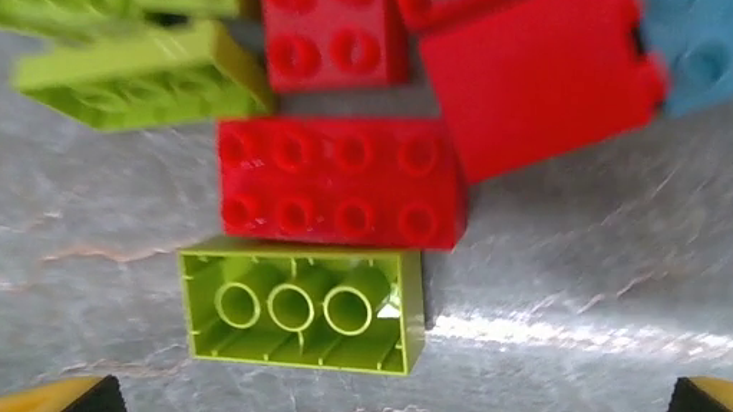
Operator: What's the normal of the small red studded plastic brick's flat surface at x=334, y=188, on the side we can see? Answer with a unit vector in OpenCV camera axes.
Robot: (-0.34, 0.17, -0.93)
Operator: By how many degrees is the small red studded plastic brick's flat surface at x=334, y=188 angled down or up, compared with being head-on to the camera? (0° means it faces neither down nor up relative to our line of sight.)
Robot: down by 9°
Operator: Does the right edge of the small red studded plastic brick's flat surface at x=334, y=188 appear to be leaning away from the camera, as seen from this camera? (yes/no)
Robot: no
